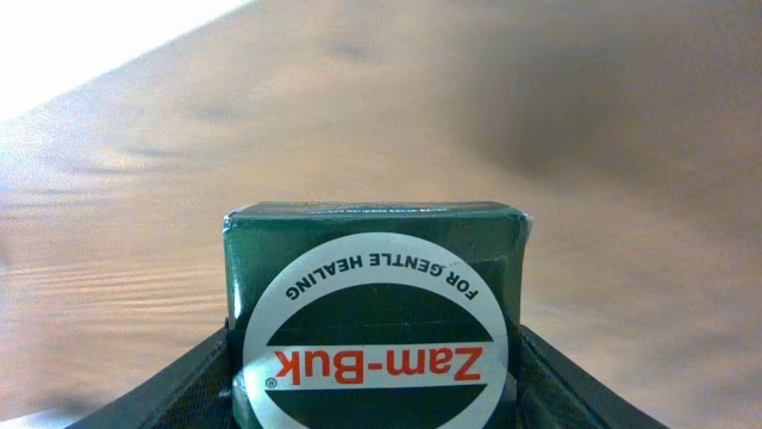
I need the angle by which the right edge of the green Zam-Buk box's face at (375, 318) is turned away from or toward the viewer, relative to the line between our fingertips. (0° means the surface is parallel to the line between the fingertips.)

3 degrees away

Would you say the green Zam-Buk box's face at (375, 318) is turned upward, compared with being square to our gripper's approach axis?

yes

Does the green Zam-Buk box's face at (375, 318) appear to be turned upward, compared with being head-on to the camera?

no

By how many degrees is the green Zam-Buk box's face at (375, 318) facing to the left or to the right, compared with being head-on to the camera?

2 degrees right

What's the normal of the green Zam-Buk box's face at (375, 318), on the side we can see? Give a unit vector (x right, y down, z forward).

[0.05, 0.09, -0.99]

